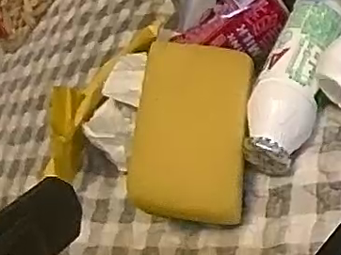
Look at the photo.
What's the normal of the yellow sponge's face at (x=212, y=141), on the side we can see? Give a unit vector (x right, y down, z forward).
x=-0.21, y=-0.35, z=-0.91

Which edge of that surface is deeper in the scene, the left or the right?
the left edge

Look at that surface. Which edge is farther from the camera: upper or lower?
the upper edge

